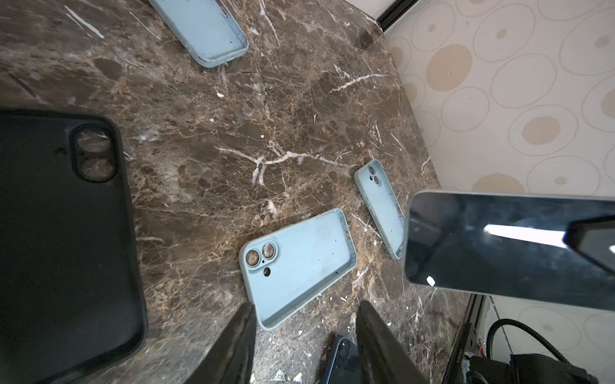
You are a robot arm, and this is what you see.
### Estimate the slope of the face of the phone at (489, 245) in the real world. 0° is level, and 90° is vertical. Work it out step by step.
Normal (right, down, forward): (-0.23, 0.18, -0.96)
Up: (0.63, -0.26, -0.73)
Result: 60°

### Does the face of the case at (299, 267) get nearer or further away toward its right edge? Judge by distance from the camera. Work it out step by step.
Normal (right, down, forward): (0.63, -0.27, -0.73)
Result: further away

